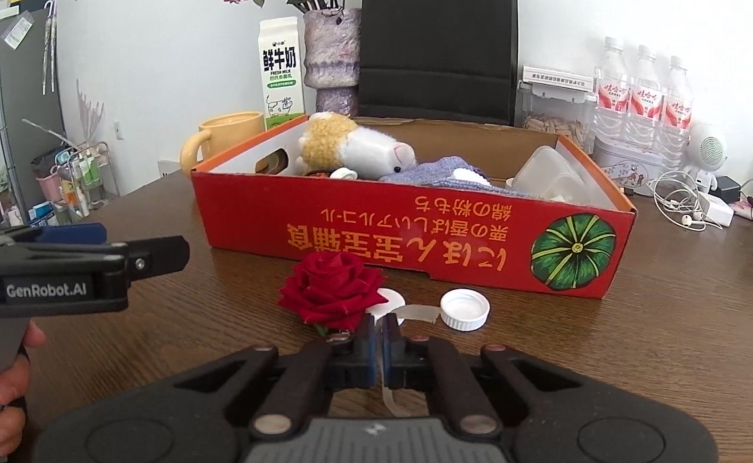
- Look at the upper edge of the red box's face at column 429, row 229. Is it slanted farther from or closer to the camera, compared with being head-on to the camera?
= Closer.
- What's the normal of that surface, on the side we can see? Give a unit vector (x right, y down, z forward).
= [-0.25, 0.51, -0.82]
